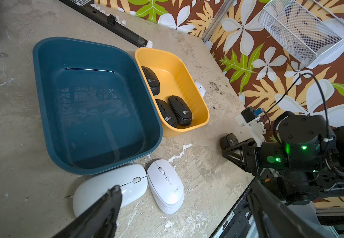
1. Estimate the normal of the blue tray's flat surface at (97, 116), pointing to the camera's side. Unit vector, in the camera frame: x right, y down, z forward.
(0.45, -0.48, -0.76)
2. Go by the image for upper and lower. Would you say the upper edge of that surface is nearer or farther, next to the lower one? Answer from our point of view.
farther
